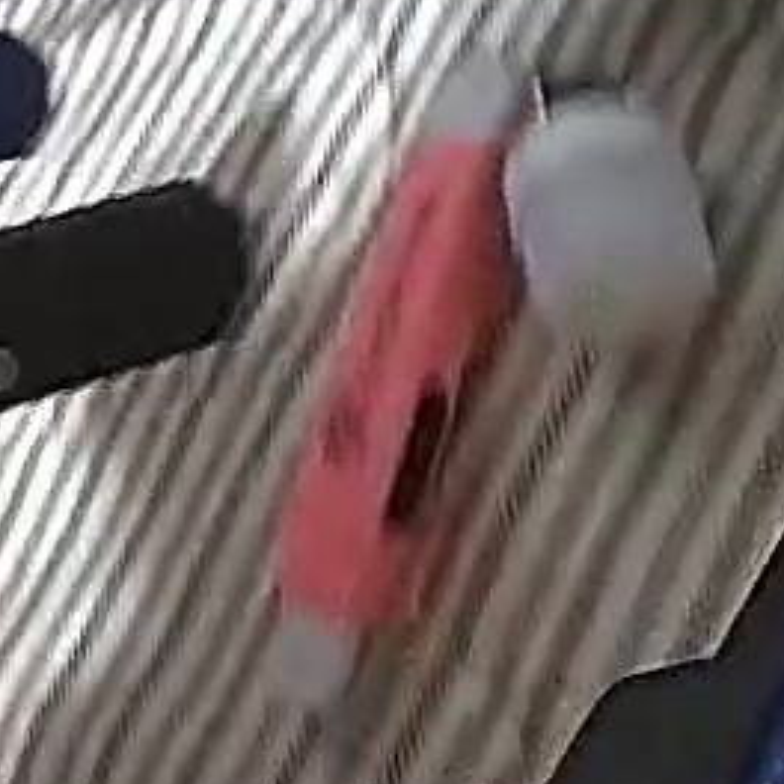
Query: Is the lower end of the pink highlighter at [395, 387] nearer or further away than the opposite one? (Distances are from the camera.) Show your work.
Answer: Ends: lower [304, 712]; upper [505, 67]
Axis, upper to lower (right, down, forward): [-0.32, 0.92, -0.21]
Result: nearer
